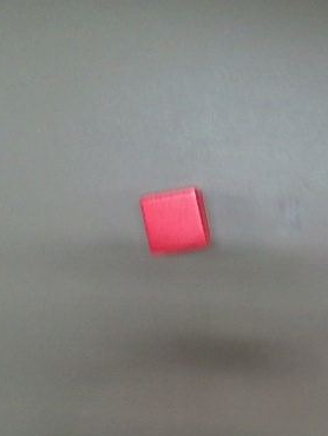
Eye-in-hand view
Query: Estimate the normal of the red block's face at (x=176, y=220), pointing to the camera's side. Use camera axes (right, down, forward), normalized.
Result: (-0.18, 0.07, -0.98)
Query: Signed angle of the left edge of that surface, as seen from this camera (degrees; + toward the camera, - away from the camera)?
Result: -9
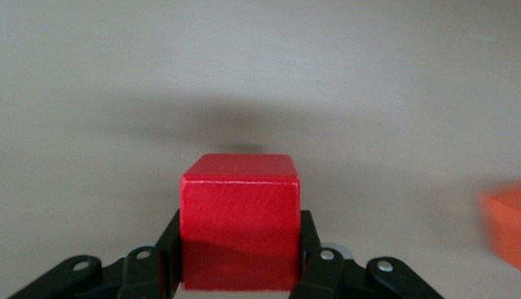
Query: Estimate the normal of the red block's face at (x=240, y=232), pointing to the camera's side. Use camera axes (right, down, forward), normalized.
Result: (0.00, 0.17, -0.99)
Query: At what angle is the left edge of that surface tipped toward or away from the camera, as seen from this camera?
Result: Away from the camera by 3°
